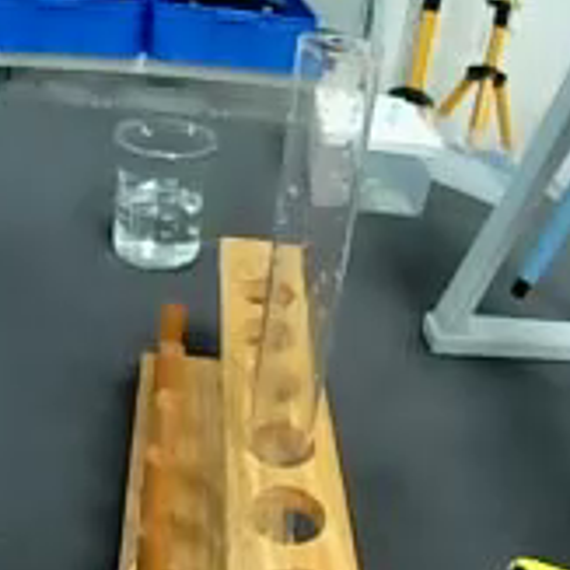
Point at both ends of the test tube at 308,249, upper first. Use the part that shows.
343,34 and 270,463
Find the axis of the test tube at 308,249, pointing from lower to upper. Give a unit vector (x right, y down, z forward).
[0.14, -0.86, -0.49]
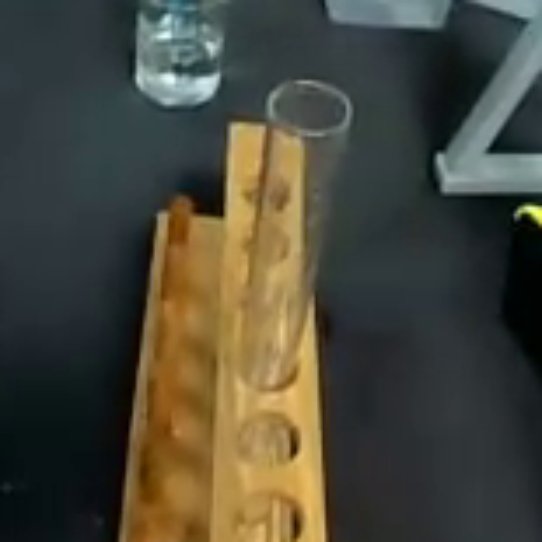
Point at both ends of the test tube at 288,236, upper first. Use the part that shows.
312,81 and 262,390
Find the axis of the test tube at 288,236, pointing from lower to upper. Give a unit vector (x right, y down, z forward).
[0.09, -0.64, -0.77]
